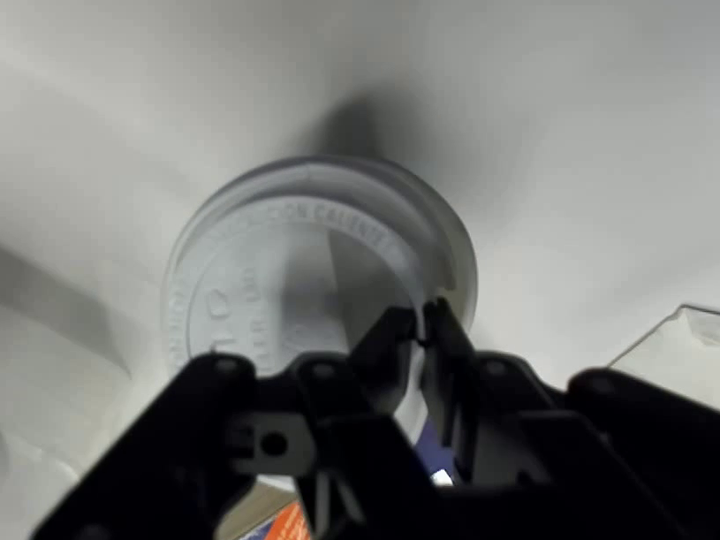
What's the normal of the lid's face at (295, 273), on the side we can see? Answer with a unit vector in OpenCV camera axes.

(-0.12, 0.21, -0.97)

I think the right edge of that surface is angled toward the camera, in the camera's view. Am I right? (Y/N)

Y

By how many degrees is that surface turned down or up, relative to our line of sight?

down by 13 degrees

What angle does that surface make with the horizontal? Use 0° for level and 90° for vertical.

8 degrees

